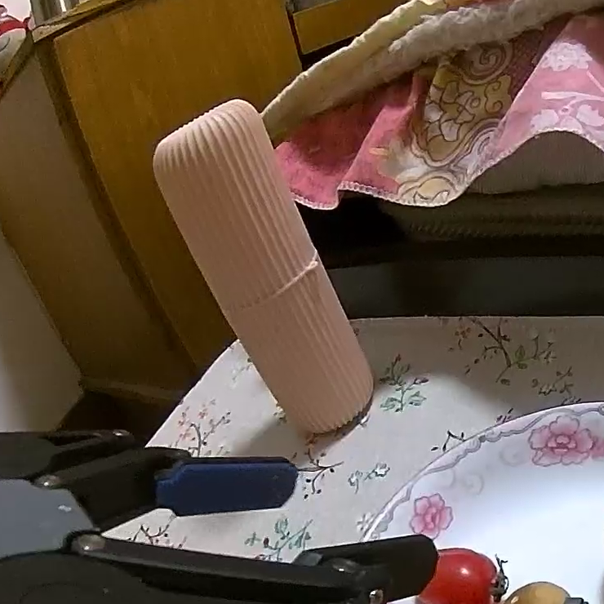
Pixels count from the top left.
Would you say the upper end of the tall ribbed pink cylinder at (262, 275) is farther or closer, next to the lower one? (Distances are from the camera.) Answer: closer
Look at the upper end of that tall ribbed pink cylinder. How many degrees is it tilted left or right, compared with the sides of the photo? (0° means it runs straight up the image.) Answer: left by 27°
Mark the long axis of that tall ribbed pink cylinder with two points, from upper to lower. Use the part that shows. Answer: (192, 120) and (347, 426)
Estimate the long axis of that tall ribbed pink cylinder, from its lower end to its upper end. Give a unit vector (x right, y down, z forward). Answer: (-0.44, -0.80, -0.40)
